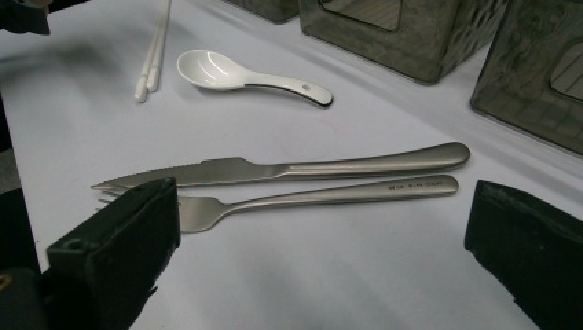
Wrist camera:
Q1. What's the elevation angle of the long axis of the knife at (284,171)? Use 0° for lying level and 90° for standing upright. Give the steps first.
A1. Ends: right (470,162); left (92,179)
Axis, left to right (right, down, forward): x=0.99, y=-0.05, z=-0.13
Up: x=-0.13, y=-0.64, z=-0.75
Result: 0 degrees

